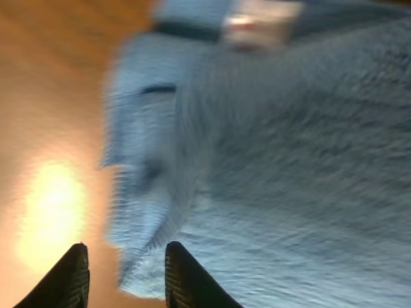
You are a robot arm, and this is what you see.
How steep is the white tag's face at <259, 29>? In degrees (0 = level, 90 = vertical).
2°
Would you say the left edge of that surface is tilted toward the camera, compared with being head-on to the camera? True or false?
True
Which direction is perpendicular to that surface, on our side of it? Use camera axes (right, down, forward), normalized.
x=0.08, y=0.28, z=-0.96
